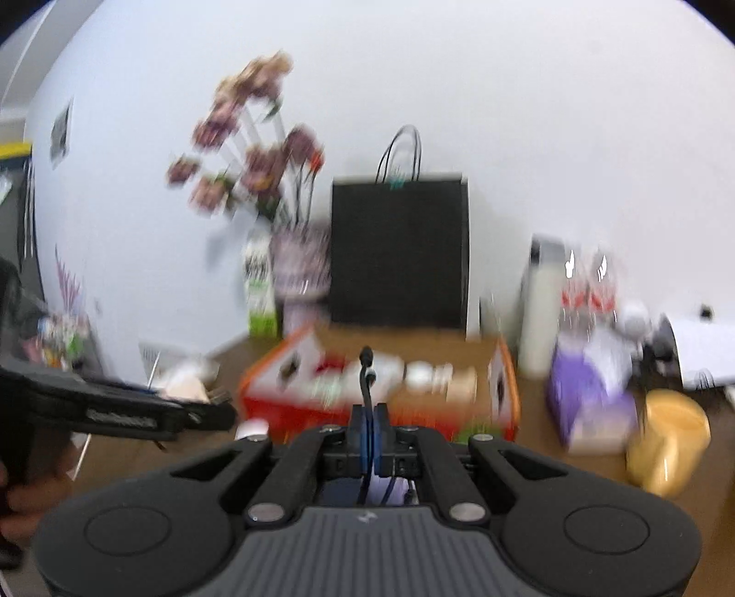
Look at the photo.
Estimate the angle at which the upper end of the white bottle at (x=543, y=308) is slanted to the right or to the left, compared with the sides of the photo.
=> To the right by 7°.
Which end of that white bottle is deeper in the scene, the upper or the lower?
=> The lower end.
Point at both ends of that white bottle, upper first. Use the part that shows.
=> (x=549, y=237) and (x=531, y=379)
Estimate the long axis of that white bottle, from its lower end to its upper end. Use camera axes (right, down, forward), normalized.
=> [-0.03, -0.96, -0.28]
